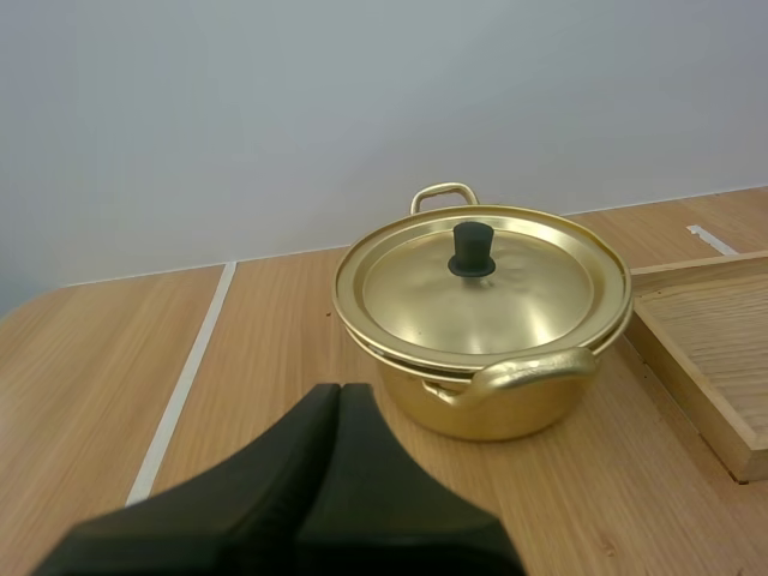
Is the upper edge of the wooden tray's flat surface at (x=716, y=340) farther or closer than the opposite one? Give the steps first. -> Normal (right, down, forward): x=-0.14, y=-0.83, z=-0.54
Result: farther
